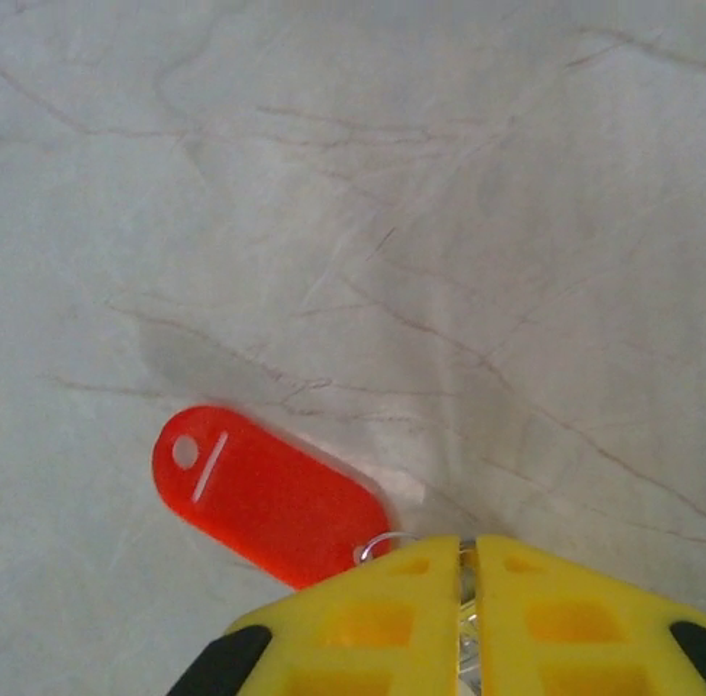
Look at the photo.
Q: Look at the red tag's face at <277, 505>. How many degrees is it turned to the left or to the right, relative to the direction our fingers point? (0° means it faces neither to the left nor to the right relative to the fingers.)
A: to the left by 11 degrees
